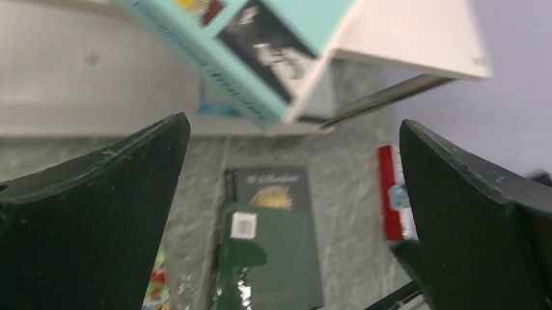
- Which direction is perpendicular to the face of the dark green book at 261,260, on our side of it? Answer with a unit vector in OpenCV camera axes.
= x=0.59, y=-0.18, z=-0.79
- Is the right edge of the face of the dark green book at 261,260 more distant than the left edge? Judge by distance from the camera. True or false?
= true
